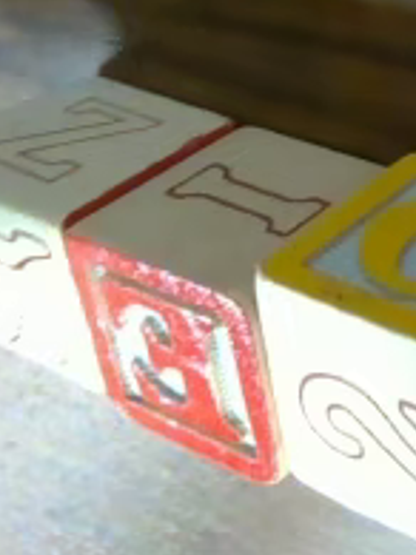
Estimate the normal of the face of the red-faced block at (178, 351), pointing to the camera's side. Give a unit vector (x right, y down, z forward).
(-0.68, 0.52, -0.52)
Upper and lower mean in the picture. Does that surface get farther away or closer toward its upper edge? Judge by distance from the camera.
closer
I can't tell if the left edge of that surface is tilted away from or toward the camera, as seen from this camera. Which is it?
away from the camera
